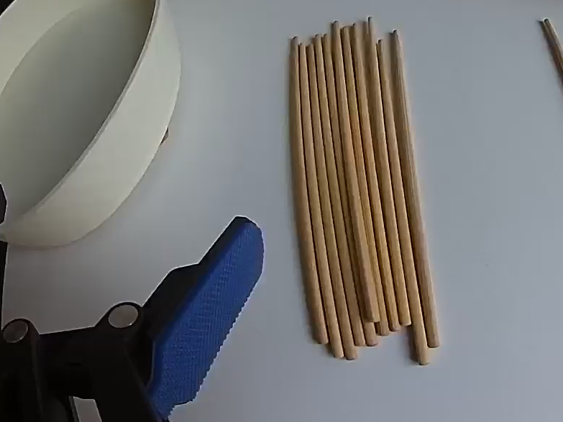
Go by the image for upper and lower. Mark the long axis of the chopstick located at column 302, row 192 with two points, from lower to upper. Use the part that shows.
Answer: column 319, row 344 and column 296, row 38
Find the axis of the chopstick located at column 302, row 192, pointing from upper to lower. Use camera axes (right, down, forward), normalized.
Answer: x=0.05, y=0.94, z=-0.34
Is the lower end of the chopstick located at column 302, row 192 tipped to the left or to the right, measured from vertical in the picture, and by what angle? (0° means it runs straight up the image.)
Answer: 4 degrees right.
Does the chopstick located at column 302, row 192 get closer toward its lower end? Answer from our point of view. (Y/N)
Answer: Y
